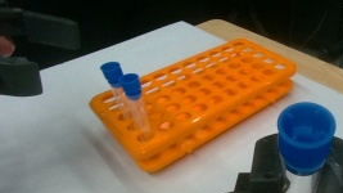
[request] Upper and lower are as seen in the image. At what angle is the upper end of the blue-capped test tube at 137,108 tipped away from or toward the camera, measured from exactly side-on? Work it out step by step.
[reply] Ends: upper 127,74; lower 147,140
Axis, lower to upper (right, down, forward): [-0.12, -0.79, -0.60]
Result: 38° toward.
